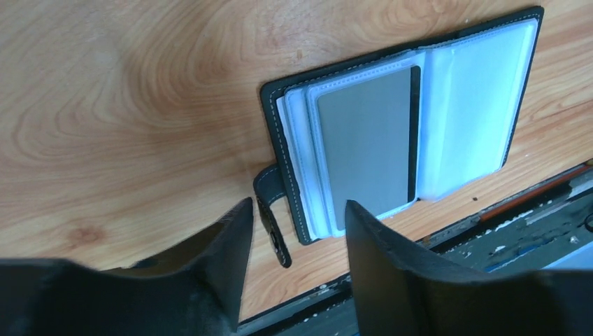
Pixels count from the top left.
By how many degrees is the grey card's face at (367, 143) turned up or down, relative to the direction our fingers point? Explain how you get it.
Normal (right, down, forward): [0.27, 0.54, -0.80]
Fingers: [0.02, -0.77, 0.64]
Result: 17 deg up
